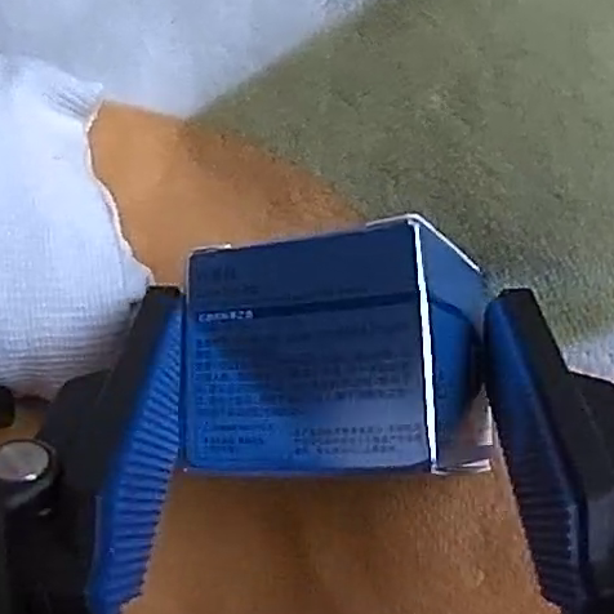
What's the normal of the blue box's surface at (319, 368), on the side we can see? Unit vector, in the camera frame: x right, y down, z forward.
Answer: (-0.40, -0.05, -0.91)
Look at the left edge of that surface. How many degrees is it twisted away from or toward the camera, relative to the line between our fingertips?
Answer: 22° away
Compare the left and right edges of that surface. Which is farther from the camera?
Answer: left
